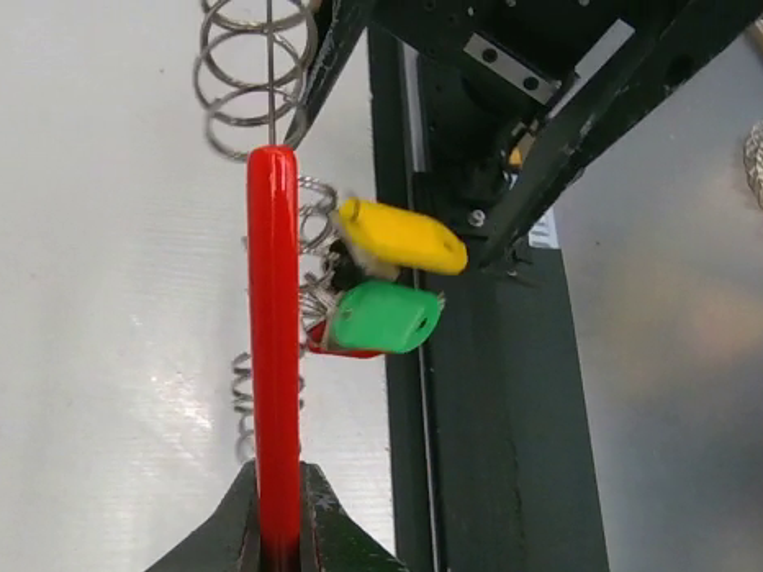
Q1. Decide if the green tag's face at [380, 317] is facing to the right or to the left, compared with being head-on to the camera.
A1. right

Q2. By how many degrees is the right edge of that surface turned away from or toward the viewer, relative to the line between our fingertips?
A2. 28 deg away

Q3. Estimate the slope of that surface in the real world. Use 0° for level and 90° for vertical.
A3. 41 deg

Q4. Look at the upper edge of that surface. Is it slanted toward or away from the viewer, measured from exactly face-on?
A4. toward

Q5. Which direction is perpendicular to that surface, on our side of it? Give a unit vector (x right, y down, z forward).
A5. x=0.58, y=0.19, z=-0.79

